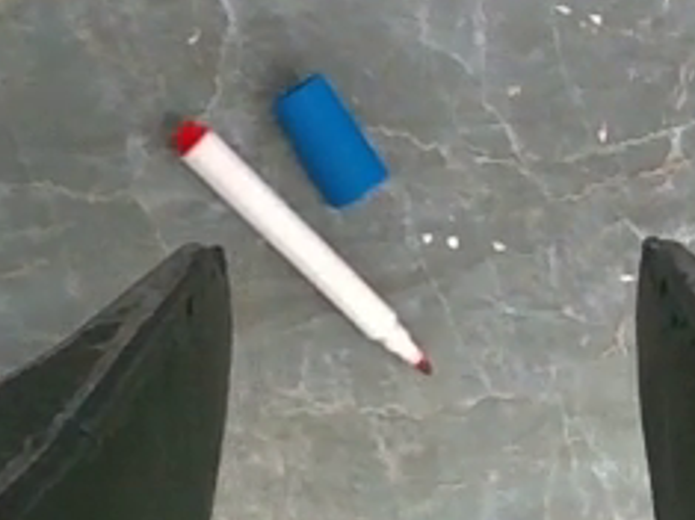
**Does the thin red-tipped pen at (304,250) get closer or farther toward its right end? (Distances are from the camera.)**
farther

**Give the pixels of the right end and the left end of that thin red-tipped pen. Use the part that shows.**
(431,372) and (177,127)

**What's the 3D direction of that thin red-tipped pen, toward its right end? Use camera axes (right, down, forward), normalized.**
[0.69, 0.67, 0.28]

